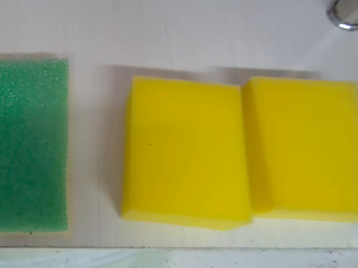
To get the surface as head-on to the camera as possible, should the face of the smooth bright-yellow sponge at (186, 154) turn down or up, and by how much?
Turn it down by 22°
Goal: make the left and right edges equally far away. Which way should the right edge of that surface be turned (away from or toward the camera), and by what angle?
Turn it toward the camera by 23°
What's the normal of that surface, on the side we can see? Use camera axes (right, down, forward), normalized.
x=0.34, y=-0.41, z=-0.85
